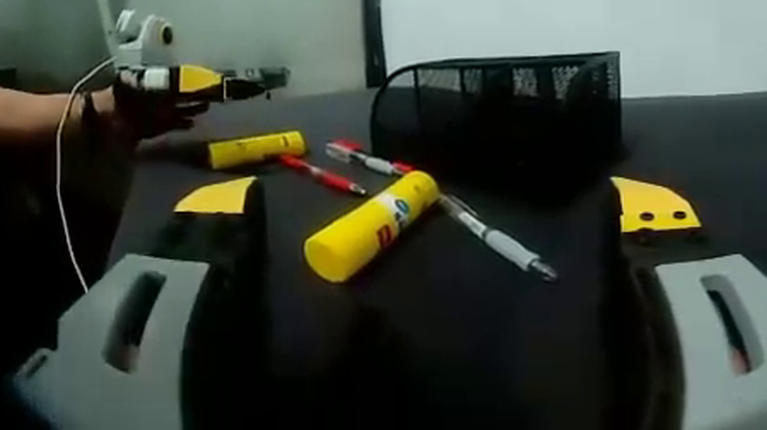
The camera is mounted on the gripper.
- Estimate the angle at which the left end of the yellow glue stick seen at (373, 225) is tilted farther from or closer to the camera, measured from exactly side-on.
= closer by 45 deg
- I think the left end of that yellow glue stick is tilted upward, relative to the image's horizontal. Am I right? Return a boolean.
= false
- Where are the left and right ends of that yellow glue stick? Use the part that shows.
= (312, 268) and (432, 179)
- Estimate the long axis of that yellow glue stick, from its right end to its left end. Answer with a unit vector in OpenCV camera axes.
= (-0.55, 0.44, -0.71)
